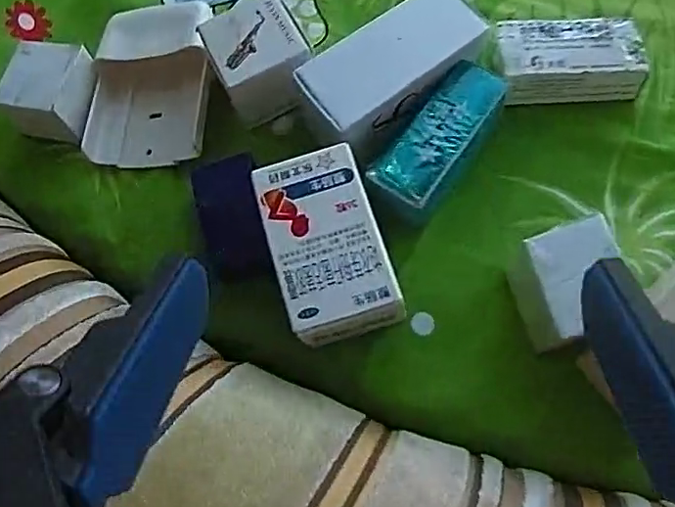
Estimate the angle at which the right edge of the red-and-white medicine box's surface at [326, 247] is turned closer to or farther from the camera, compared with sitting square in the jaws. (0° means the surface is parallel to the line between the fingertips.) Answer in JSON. {"direction": "closer", "degrees": 2}
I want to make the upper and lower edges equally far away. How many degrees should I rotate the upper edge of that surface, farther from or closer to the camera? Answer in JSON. {"turn": "closer", "degrees": 16}
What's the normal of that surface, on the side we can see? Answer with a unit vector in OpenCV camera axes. [-0.12, -0.27, -0.96]
